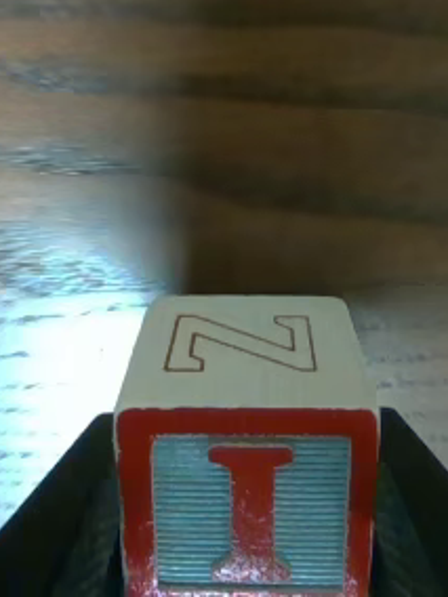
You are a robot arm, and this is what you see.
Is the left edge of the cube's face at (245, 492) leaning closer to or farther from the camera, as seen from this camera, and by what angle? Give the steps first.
Normal (right, down, forward): (-0.04, 0.39, -0.92)
Result: farther from the camera by 1°
